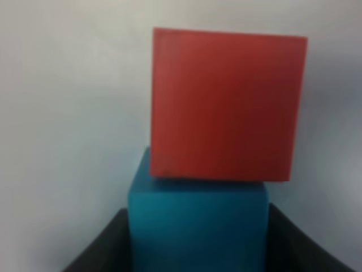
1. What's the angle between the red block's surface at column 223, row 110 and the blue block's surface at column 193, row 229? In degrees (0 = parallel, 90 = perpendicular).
1 degree
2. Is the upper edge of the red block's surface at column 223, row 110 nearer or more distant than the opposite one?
nearer
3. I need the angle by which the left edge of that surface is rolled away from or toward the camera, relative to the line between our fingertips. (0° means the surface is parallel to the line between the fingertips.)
2 degrees toward the camera
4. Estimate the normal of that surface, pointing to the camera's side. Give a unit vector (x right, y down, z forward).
[0.03, 0.22, -0.97]
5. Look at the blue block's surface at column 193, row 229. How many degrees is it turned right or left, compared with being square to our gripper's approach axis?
0 degrees
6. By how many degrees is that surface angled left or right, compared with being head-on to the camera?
3 degrees right
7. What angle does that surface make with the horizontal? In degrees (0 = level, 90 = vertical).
4 degrees
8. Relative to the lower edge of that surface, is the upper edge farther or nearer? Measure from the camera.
nearer
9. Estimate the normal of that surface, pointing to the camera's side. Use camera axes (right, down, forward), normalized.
[0.01, 0.22, -0.98]
